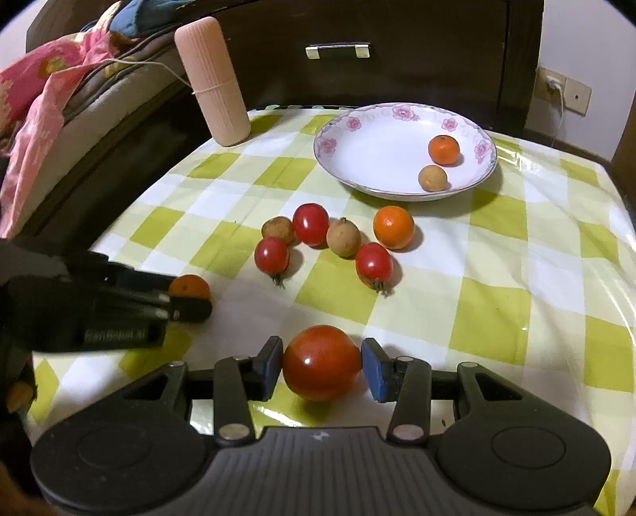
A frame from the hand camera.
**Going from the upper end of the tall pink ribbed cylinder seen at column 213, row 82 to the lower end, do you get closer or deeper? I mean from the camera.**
deeper

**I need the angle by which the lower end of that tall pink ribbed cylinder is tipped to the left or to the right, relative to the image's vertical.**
19° right

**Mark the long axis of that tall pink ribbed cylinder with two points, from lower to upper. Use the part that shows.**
column 236, row 144 and column 193, row 21

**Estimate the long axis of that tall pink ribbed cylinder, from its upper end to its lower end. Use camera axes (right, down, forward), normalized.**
[0.16, 0.63, 0.76]

